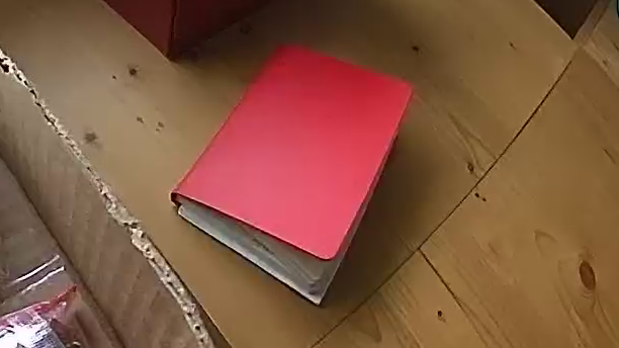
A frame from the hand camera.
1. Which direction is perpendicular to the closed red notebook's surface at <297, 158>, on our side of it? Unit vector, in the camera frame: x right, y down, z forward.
x=0.07, y=-0.63, z=-0.77
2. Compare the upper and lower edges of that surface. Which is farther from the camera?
the upper edge
